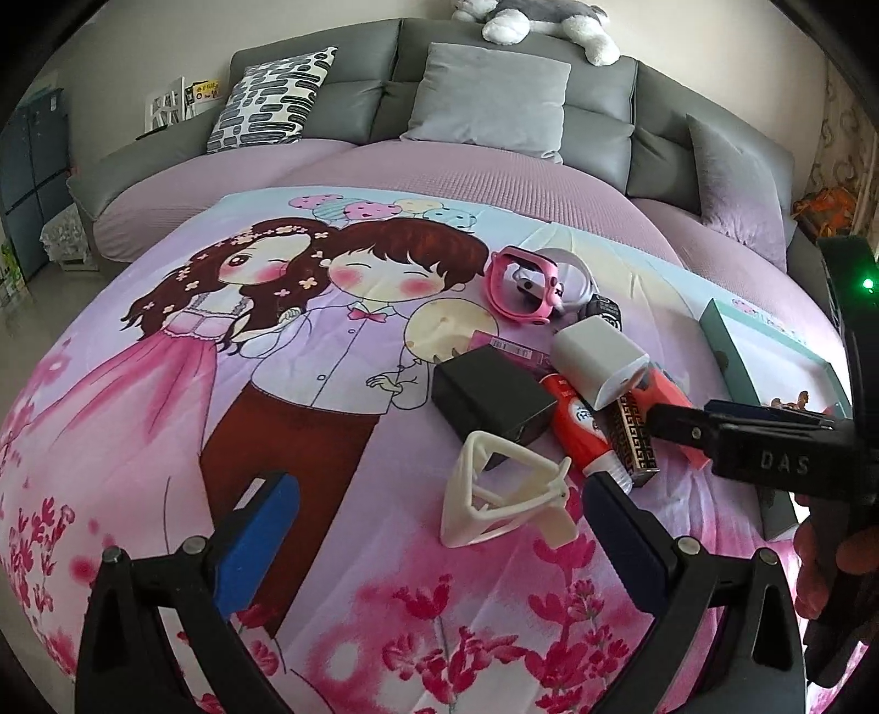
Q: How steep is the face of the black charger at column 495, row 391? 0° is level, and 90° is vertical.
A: 4°.
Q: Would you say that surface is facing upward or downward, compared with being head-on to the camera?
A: Up.
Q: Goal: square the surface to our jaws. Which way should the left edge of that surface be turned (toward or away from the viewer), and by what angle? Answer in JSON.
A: {"turn": "away", "degrees": 3}
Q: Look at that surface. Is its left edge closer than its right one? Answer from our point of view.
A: Yes.
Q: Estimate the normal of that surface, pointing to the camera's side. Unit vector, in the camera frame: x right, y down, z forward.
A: (0.08, -0.74, -0.67)
